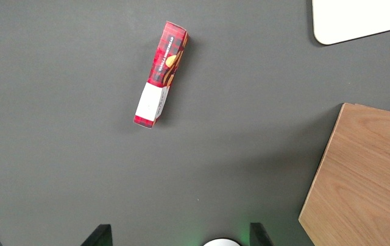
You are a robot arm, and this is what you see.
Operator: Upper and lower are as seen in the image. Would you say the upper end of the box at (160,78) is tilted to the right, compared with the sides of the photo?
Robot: Yes
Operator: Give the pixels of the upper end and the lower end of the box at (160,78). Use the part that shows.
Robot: (177,25) and (145,126)
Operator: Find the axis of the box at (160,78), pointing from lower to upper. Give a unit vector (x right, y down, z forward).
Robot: [0.35, -0.91, -0.20]
